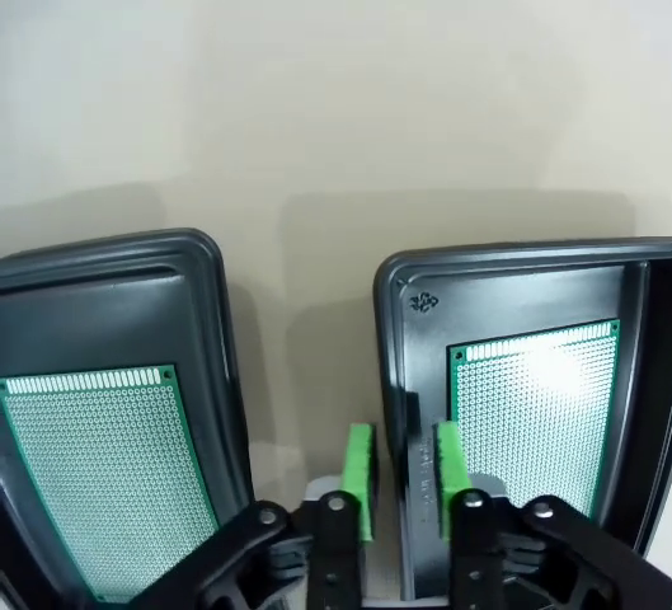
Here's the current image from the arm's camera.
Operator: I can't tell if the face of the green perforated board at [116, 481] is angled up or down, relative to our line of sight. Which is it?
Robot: Down
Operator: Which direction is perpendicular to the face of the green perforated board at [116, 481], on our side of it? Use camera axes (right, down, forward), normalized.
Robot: x=0.11, y=0.25, z=-0.96
